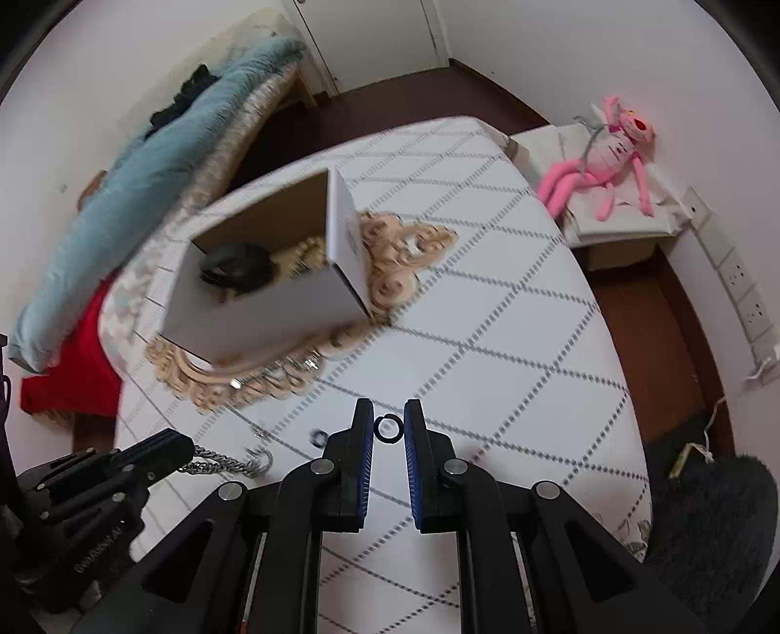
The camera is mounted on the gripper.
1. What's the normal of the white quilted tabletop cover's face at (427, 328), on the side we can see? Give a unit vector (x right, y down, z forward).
[-0.26, -0.46, -0.85]
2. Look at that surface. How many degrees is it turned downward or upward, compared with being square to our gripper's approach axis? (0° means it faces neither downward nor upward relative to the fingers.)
up by 41 degrees
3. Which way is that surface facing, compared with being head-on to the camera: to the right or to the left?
left
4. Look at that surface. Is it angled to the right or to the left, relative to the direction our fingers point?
left
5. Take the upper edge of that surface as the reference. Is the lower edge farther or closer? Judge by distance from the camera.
closer
